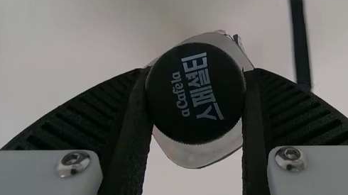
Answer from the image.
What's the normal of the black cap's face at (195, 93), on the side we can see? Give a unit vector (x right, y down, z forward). x=-0.21, y=0.11, z=-0.97
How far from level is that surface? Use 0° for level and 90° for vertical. 12°.
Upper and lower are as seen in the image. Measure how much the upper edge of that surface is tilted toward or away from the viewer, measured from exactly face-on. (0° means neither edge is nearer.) 6° toward the viewer.
